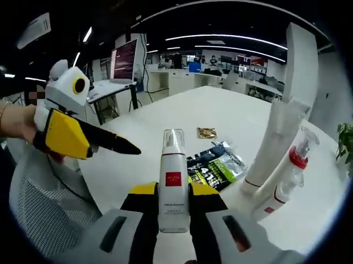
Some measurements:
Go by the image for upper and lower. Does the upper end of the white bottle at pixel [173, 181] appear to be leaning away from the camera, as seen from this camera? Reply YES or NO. YES
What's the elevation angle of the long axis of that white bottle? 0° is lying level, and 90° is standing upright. 12 degrees.
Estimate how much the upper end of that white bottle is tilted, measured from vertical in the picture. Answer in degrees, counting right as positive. -1
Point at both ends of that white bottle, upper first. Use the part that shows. [172, 129] and [175, 232]
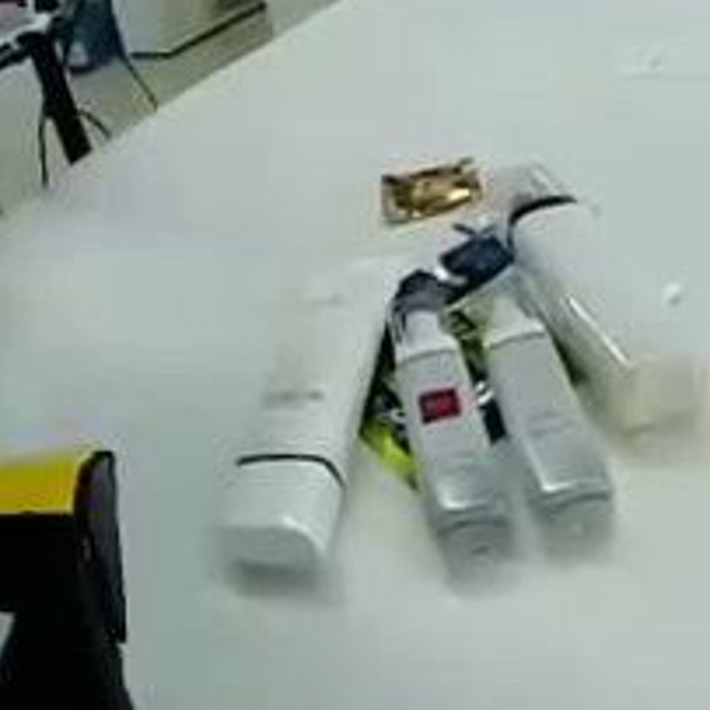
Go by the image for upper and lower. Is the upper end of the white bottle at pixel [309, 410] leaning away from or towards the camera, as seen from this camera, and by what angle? Away from the camera by 48 degrees.
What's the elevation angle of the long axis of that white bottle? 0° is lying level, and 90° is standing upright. 4 degrees.
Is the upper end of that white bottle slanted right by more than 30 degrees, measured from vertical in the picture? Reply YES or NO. NO
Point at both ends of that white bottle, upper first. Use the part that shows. [359, 250] and [264, 571]
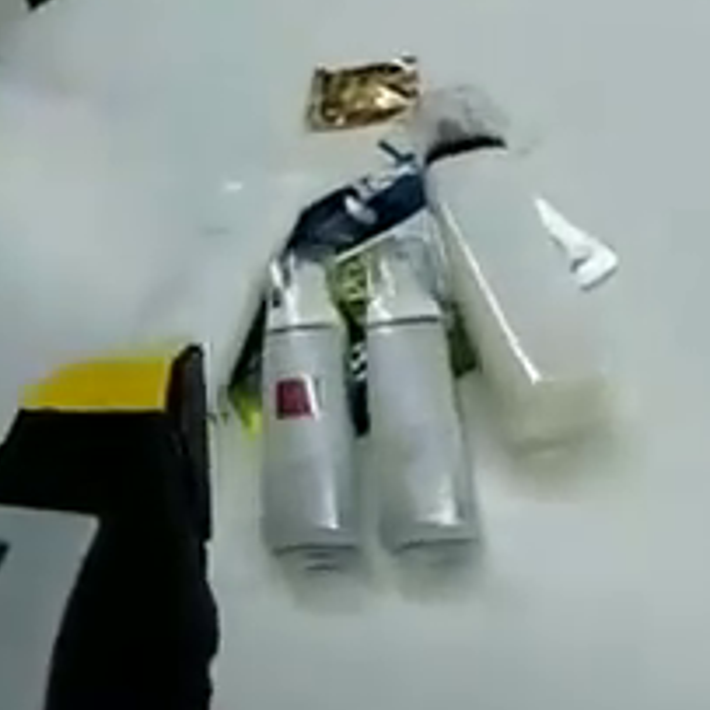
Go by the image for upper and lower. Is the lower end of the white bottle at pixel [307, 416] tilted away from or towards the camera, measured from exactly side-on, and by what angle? Towards the camera by 33 degrees.
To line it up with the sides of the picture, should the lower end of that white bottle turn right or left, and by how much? Turn it left by 2 degrees.
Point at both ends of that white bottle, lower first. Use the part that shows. [317, 568] and [304, 263]
